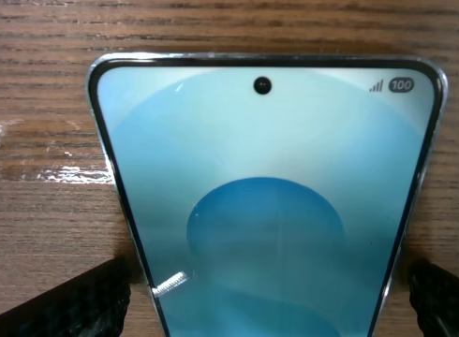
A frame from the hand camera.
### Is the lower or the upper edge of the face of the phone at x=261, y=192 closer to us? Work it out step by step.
Normal (right, down, forward): x=-0.14, y=0.50, z=-0.85
Result: the upper edge

